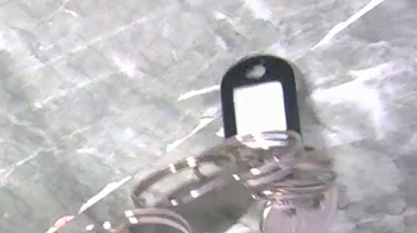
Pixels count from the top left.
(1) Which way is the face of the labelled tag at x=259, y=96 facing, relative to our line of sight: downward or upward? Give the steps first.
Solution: Normal (right, down, forward): (-0.13, -0.19, -0.97)
Result: up
